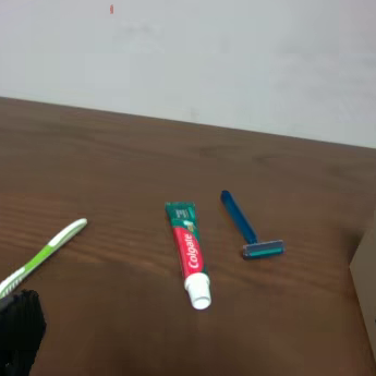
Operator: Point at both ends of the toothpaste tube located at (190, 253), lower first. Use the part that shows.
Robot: (202, 309) and (179, 200)
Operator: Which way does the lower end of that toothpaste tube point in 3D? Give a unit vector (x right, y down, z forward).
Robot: (0.14, 0.55, -0.82)
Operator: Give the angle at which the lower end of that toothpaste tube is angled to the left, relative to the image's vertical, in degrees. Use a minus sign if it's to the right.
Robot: -12
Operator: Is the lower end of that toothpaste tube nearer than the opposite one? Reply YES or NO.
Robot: YES
